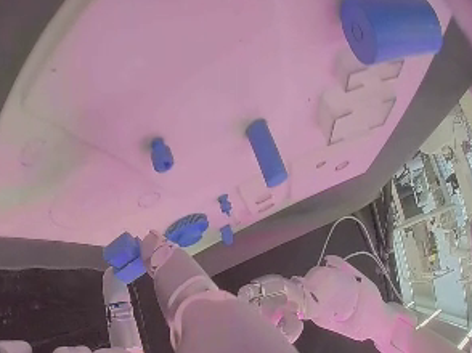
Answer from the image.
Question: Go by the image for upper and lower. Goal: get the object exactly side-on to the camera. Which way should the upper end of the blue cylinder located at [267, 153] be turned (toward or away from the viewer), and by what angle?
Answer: Turn it 27 degrees toward the viewer.

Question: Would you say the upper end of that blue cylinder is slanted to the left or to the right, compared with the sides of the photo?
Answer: To the left.

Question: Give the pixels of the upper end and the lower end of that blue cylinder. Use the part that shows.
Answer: [253, 122] and [279, 185]

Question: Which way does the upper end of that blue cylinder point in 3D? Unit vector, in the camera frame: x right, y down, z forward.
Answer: (-0.35, -0.83, 0.44)

